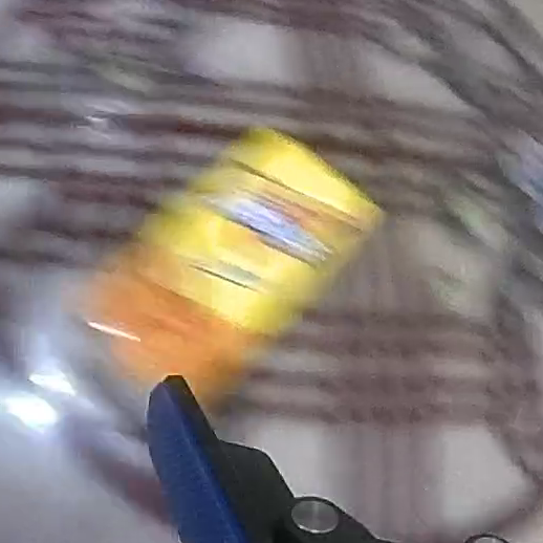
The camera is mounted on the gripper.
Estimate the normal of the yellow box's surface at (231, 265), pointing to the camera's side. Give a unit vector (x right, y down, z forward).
[0.28, -0.47, -0.84]
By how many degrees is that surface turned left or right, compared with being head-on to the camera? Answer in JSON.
{"direction": "right", "degrees": 15}
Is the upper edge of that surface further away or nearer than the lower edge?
further away
